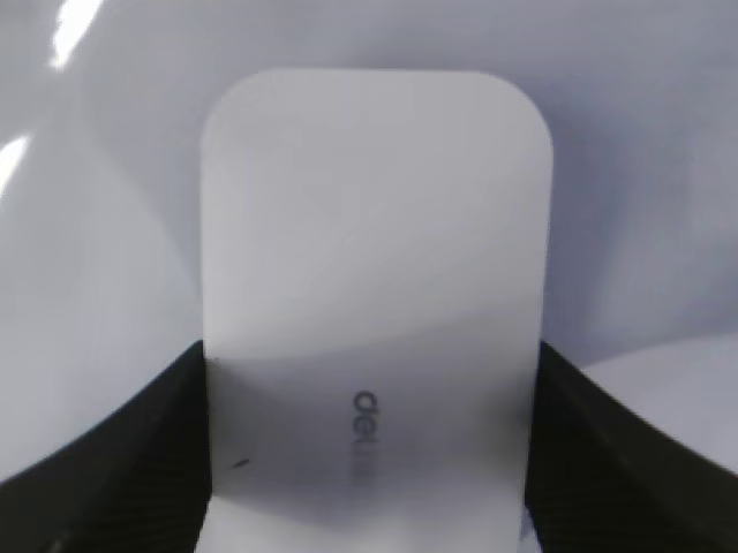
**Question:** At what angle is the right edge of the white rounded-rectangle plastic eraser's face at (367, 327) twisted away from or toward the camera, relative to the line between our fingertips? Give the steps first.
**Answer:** Normal (right, down, forward): (-0.02, 0.24, -0.97)
Line between the fingertips: (1.00, -0.01, 0.02)
Result: 2 degrees toward the camera

